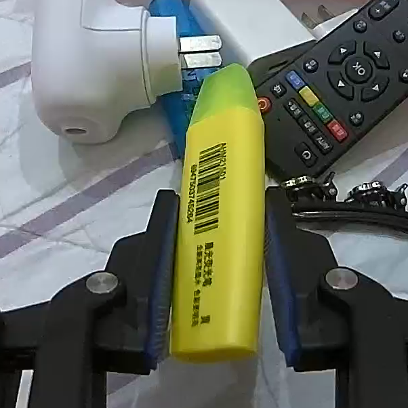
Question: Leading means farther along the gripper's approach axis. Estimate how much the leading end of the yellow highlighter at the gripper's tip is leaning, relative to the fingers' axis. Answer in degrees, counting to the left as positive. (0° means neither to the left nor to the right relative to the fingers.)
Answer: -4

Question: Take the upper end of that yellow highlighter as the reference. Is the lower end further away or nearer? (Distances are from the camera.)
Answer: Nearer.

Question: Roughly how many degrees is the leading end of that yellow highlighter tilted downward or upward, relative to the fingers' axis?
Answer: 31 degrees upward.

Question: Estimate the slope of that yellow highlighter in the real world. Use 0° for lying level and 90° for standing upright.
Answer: 8 degrees.

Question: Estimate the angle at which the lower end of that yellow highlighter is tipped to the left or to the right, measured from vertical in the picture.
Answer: 3 degrees to the left.

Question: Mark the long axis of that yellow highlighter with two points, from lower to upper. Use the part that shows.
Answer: x=212, y=362 and x=227, y=64

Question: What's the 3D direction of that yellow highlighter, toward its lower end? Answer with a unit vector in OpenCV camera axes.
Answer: [-0.07, 0.87, -0.48]

